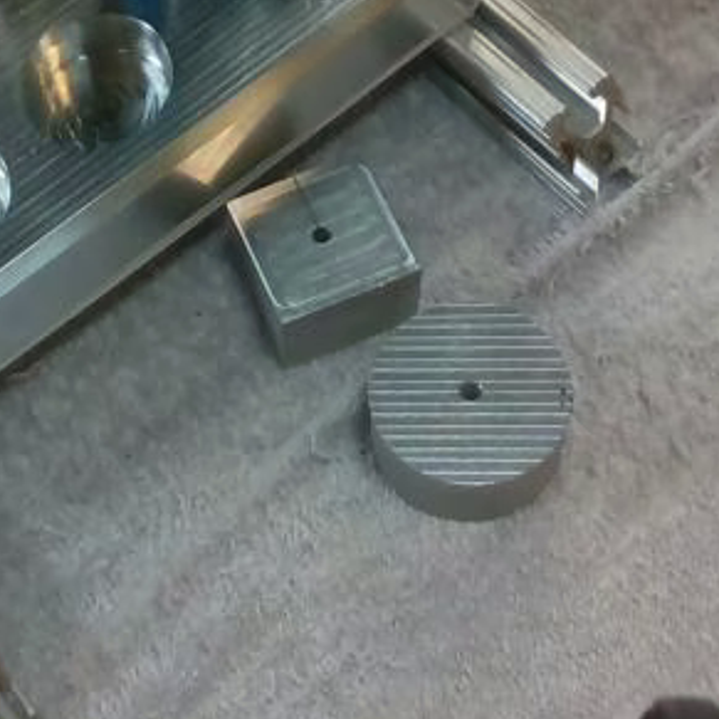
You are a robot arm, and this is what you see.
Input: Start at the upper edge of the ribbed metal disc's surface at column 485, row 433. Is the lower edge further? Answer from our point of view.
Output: no
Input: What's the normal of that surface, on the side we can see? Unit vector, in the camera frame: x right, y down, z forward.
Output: x=-0.05, y=-0.40, z=-0.91
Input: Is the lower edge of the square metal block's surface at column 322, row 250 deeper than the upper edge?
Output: no
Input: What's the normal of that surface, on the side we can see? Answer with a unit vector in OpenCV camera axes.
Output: x=-0.04, y=-0.40, z=-0.92
